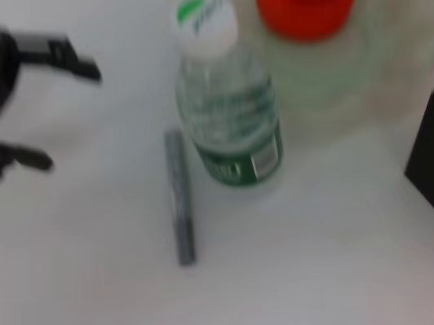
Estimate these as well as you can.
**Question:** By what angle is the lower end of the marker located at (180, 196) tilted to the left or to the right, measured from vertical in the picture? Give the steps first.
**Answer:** Ends: lower (187, 266); upper (172, 129)
Result: 6 deg to the right

